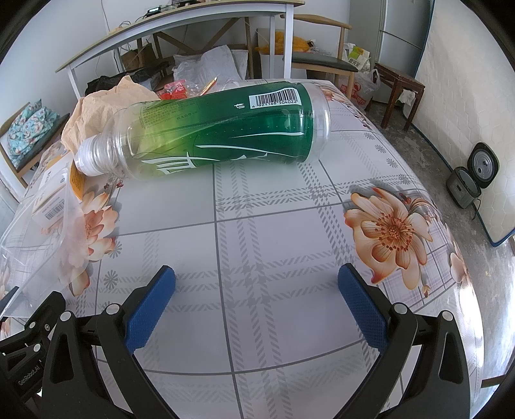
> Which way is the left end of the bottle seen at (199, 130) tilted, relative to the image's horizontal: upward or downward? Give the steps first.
Ends: left (75, 163); right (329, 124)
Result: Downward
